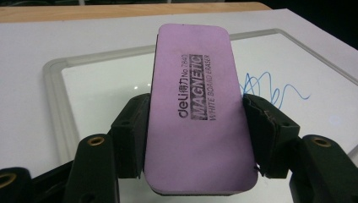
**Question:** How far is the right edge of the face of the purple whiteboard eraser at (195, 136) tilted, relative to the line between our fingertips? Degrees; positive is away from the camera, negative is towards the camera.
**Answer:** 5

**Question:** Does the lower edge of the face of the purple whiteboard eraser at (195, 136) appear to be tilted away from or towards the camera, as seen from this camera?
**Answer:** towards the camera

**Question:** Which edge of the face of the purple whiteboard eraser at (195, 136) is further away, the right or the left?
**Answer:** the right edge

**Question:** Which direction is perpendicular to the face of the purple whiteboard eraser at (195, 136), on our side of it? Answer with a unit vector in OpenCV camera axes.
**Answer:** [0.09, -0.44, -0.89]

